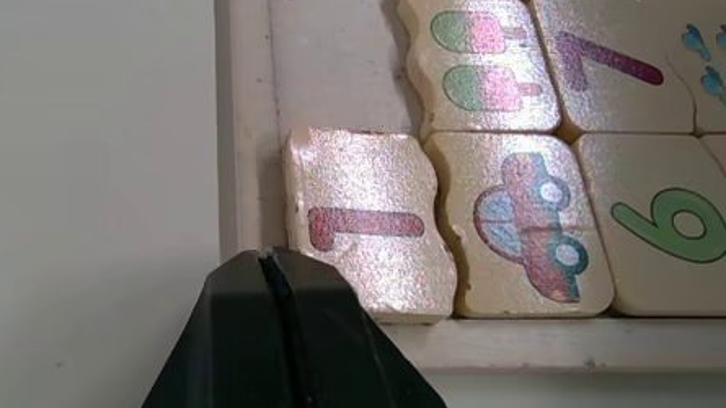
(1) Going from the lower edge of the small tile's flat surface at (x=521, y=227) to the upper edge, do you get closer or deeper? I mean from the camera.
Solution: Deeper.
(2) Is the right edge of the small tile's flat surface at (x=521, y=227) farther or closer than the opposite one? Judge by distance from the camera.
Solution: Farther.
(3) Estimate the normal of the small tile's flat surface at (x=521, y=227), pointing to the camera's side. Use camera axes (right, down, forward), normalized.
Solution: (0.27, -0.42, -0.87)
